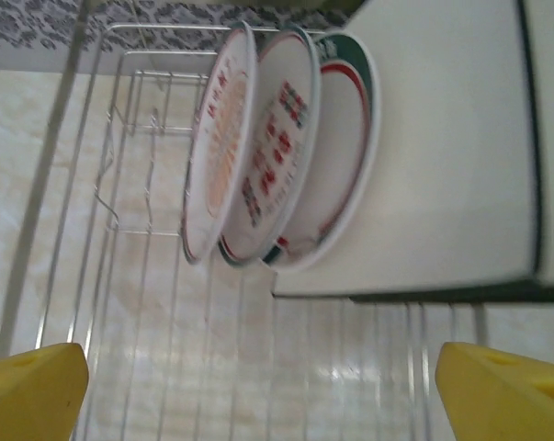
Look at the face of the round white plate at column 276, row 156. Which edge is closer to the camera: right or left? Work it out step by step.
Normal (right, down, forward): [-0.88, -0.15, -0.45]
Result: the right edge
